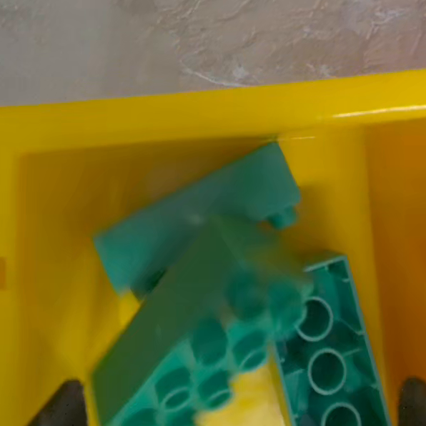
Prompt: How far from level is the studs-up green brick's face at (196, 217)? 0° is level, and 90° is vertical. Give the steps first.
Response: Normal (right, down, forward): [-0.03, 0.12, -0.99]
Up: [-0.06, 0.11, -0.99]
Result: 2 deg

